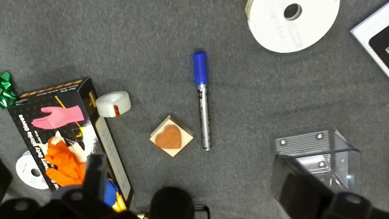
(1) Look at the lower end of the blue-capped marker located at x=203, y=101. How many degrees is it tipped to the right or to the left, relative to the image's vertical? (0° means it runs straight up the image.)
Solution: 5° right
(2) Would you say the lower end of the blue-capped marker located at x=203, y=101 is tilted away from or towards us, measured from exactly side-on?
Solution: away
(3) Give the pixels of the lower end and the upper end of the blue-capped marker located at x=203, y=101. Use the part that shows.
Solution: x=207, y=150 and x=199, y=51
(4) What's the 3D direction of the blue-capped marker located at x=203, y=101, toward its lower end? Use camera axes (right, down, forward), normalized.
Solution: [0.10, 0.89, 0.44]
